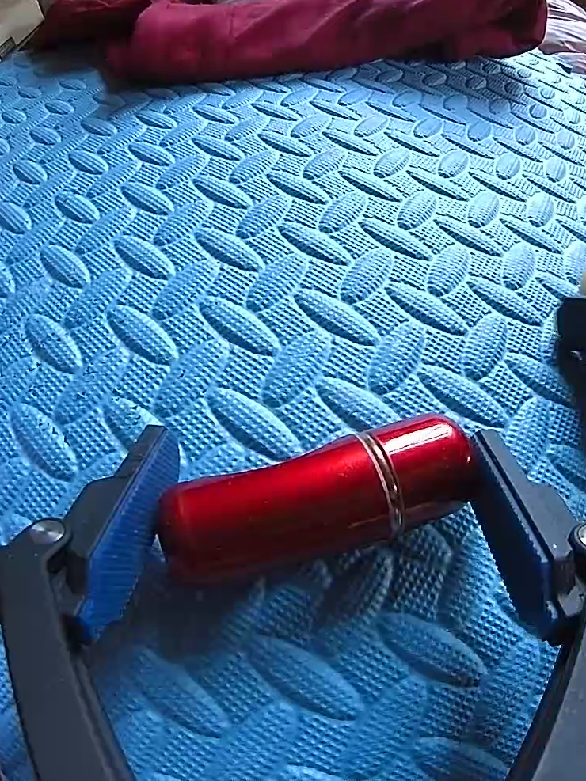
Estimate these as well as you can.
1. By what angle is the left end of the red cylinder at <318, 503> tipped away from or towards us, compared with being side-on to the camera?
4 degrees towards.
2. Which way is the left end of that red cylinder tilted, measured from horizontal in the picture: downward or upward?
Down.
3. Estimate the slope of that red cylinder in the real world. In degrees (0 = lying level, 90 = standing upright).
6 degrees.
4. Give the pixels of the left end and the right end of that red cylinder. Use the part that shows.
<161, 546> and <472, 446>
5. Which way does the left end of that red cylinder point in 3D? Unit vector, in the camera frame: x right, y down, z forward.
x=-0.95, y=0.29, z=-0.08
